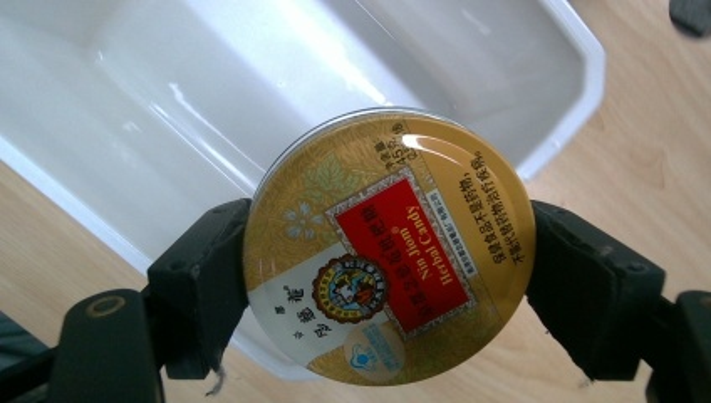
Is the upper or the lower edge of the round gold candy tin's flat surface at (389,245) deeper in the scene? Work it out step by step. Normal (right, down, forward): x=0.07, y=0.27, z=-0.96
Result: the lower edge
